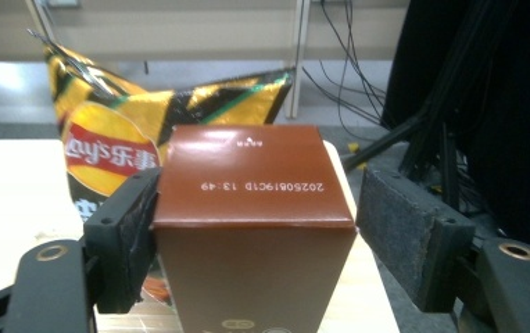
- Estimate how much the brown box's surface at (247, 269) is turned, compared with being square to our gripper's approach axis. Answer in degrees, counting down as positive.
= 21
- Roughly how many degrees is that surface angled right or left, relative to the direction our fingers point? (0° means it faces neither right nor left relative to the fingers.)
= 1 deg left
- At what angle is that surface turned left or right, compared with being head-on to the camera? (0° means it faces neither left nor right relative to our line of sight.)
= 2 deg right
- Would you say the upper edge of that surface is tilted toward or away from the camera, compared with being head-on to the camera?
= toward the camera
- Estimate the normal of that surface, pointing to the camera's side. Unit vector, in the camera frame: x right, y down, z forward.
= x=0.07, y=0.62, z=-0.78
